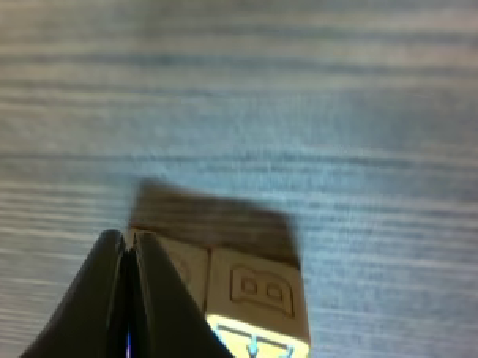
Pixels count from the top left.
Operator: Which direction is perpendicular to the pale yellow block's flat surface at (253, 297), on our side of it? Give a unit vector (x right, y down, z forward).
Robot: x=0.23, y=-0.82, z=-0.52
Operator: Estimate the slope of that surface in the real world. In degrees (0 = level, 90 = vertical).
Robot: 89°
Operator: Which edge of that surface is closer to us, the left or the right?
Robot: left
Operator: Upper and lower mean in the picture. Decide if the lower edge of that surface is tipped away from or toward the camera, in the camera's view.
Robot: toward
